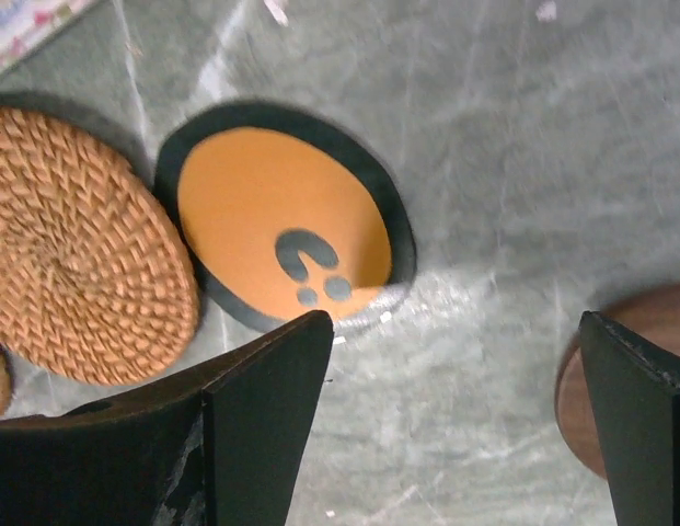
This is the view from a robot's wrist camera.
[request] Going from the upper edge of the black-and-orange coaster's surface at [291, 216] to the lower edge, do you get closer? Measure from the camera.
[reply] nope
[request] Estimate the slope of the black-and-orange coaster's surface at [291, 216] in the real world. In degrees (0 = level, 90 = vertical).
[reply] 0°
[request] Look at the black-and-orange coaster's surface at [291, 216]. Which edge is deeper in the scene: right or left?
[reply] left
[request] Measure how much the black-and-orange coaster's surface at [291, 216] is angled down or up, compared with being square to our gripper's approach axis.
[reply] 27° up
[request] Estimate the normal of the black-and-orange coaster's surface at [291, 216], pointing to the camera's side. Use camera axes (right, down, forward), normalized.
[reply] x=-0.35, y=0.39, z=-0.85
